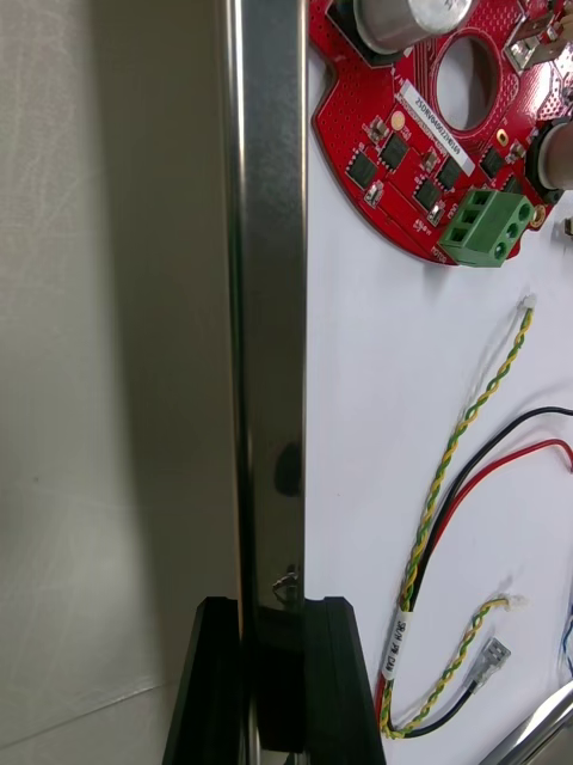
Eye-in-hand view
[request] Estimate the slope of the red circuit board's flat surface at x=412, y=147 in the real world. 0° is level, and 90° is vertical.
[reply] 3 degrees
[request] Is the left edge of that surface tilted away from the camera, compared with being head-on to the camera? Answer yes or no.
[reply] No
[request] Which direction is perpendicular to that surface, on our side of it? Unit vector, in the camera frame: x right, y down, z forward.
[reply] (0.45, 0.26, -0.86)
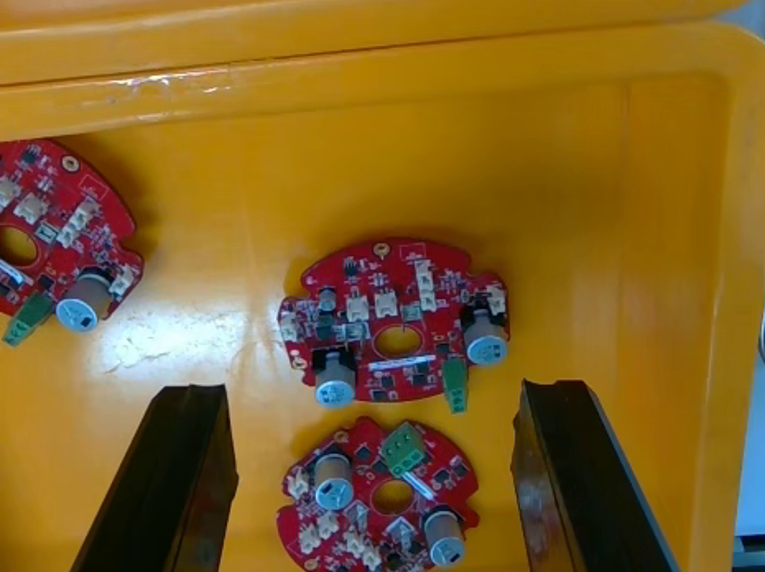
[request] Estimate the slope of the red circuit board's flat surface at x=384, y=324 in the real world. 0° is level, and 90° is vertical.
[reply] 10 degrees
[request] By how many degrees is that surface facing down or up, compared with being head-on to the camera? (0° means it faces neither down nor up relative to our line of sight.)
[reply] Down by 47 degrees
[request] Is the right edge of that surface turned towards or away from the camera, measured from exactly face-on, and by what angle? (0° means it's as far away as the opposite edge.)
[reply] Away from the camera by 6 degrees
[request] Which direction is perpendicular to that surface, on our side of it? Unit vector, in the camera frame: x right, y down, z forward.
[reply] (0.07, 0.69, -0.72)
